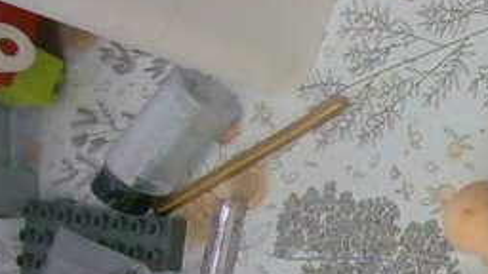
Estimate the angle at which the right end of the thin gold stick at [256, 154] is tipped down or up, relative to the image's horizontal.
31 deg up.
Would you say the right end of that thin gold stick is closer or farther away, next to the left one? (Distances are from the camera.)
Closer.
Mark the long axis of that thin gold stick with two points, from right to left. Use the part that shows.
[347, 99] and [157, 212]
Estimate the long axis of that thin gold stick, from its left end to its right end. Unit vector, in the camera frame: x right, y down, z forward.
(0.63, -0.47, -0.62)
